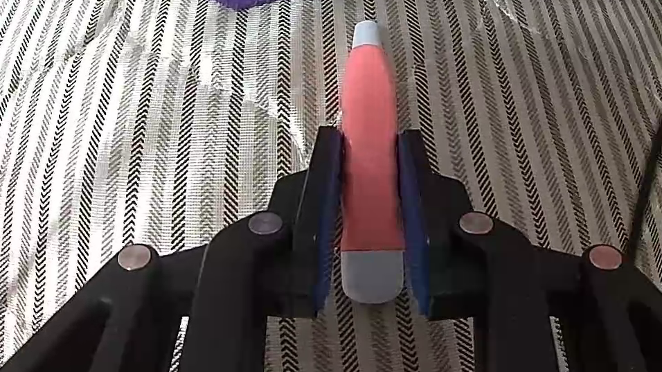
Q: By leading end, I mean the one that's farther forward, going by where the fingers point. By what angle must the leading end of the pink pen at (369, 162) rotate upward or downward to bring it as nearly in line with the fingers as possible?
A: Turn it downward by 42°
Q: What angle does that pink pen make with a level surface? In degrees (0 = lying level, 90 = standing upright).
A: 3°
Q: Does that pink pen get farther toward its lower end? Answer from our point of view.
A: No
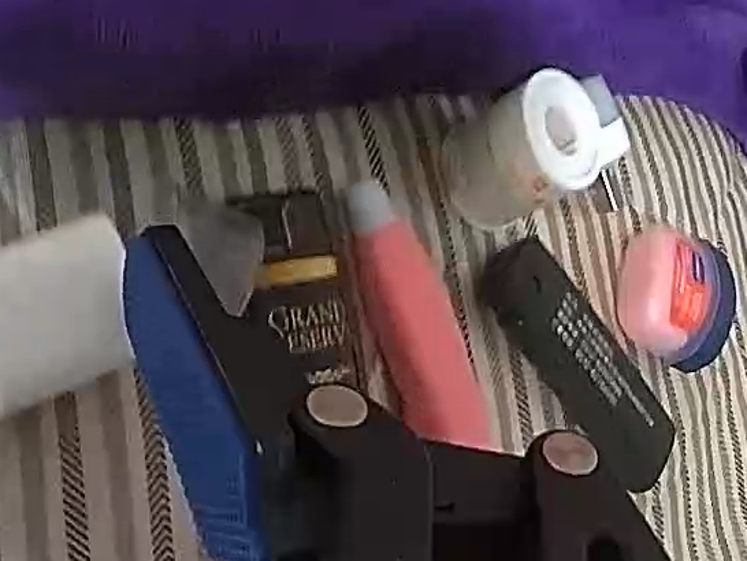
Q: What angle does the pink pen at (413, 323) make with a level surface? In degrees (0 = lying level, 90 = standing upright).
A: 1°
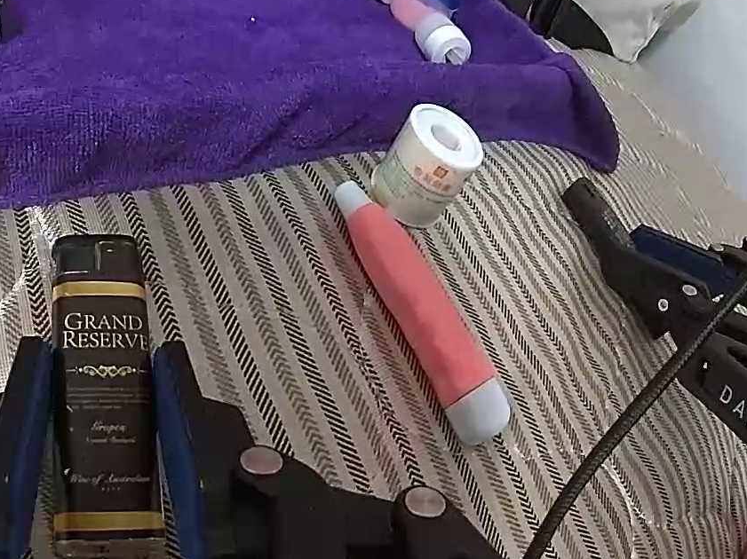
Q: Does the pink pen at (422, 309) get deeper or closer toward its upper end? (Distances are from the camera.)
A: Deeper
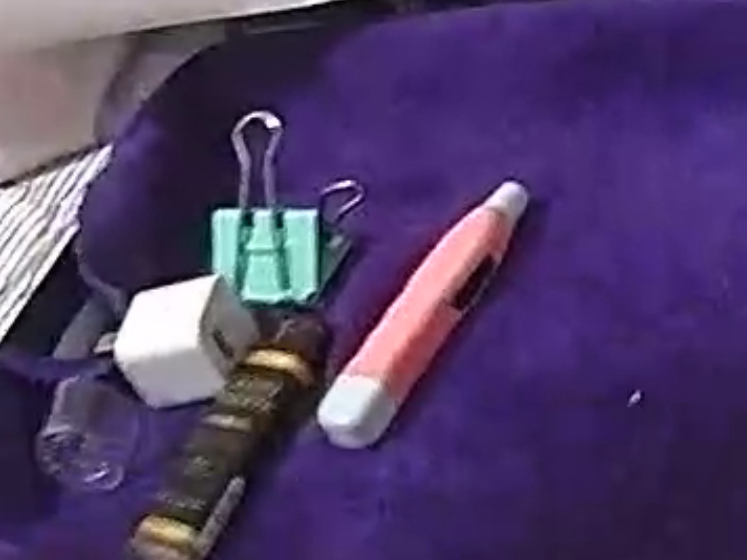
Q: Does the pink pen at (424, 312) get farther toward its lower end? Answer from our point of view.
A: No
